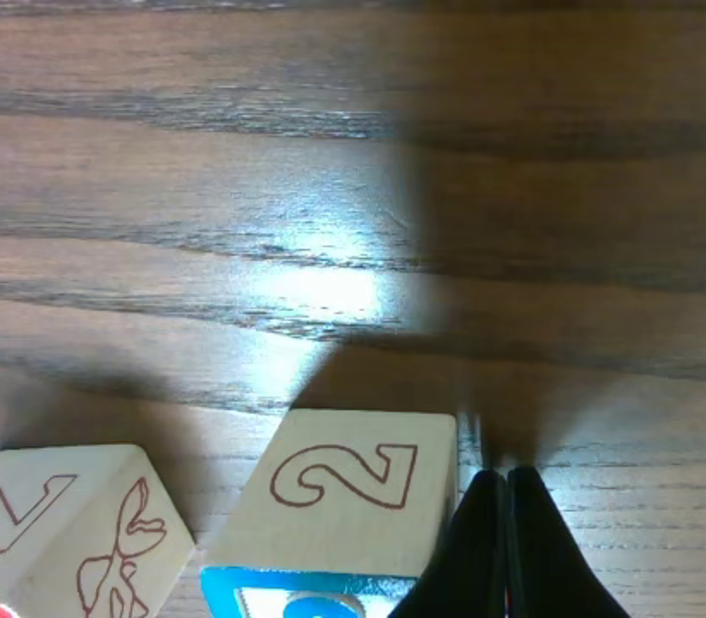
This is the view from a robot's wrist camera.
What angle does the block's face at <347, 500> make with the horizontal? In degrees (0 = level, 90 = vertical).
83°
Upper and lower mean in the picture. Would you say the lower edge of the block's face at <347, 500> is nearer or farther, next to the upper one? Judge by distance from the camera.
nearer
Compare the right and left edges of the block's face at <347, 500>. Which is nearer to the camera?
right
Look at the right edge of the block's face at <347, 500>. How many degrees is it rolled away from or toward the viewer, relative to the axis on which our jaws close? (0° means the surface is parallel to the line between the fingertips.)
0°
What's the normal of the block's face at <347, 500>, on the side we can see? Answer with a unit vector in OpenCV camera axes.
[-0.15, -0.81, -0.57]
